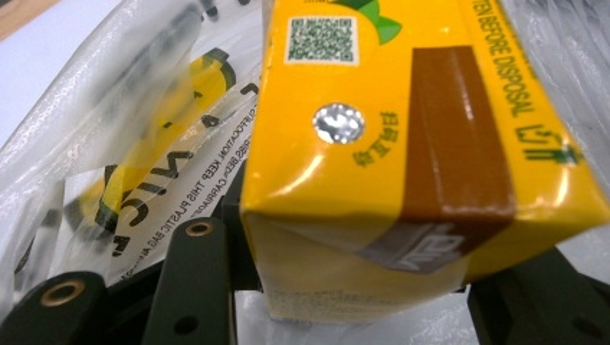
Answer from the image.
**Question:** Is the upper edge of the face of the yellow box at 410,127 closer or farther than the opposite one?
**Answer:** farther

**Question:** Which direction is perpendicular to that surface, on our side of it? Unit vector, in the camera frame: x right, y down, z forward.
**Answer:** (-0.02, -0.40, -0.92)

